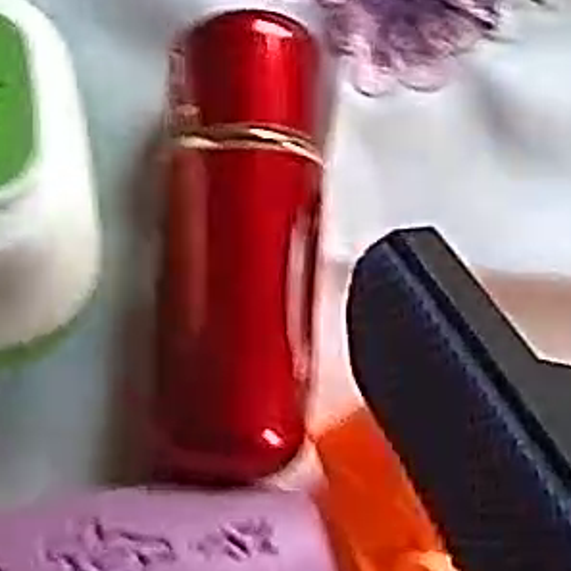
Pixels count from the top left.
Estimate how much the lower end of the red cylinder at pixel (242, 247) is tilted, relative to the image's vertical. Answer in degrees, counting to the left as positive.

3

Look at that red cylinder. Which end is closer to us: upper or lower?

the lower end

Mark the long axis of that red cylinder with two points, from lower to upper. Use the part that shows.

(226, 483) and (248, 10)

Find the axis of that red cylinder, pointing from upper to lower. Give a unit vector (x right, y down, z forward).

(-0.02, 0.99, -0.17)

